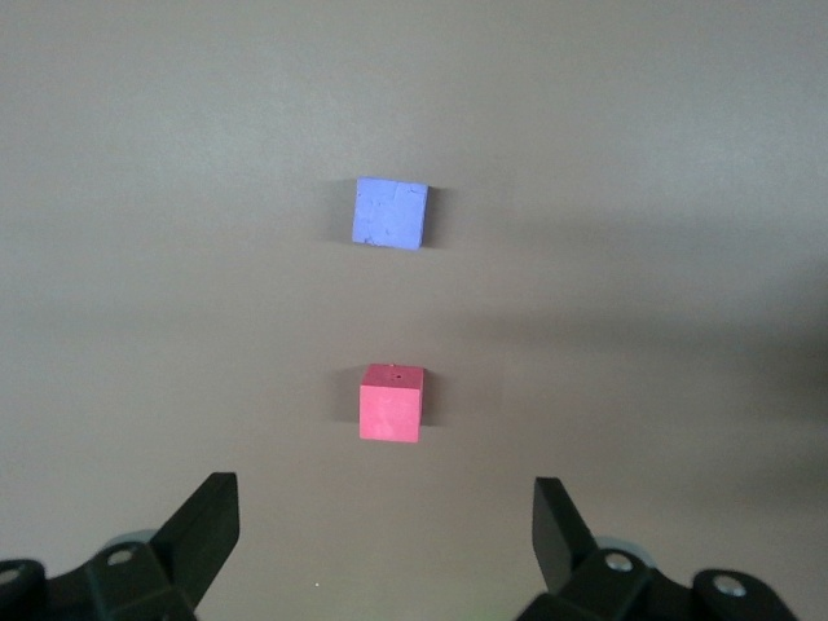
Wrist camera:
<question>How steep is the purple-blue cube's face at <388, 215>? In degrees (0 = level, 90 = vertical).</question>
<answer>2 deg.</answer>
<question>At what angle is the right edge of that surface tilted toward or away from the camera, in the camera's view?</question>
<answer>5 deg toward the camera.</answer>
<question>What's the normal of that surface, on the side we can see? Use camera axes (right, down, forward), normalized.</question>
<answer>x=-0.04, y=0.27, z=-0.96</answer>
